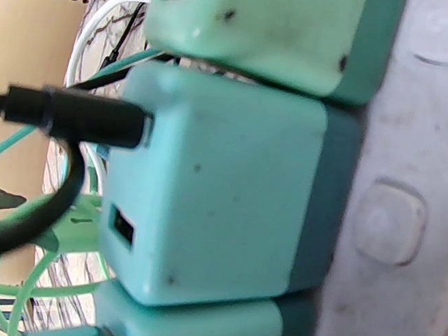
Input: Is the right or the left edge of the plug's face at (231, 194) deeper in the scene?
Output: Right
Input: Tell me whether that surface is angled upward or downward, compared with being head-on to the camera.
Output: Down
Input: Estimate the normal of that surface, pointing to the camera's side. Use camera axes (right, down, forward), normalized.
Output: (0.52, 0.25, -0.82)
